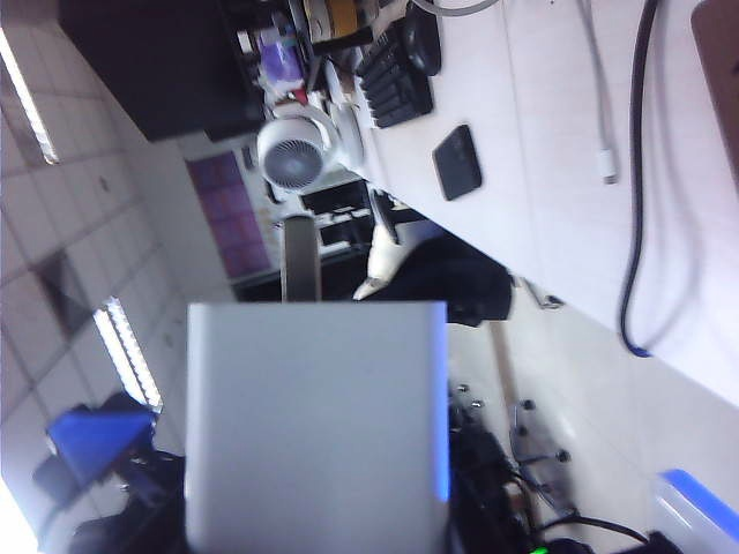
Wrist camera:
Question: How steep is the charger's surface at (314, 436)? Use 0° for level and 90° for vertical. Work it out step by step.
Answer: Normal (right, down, forward): x=0.02, y=-0.02, z=-1.00
Up: x=-0.95, y=0.29, z=-0.09
Result: 86 degrees

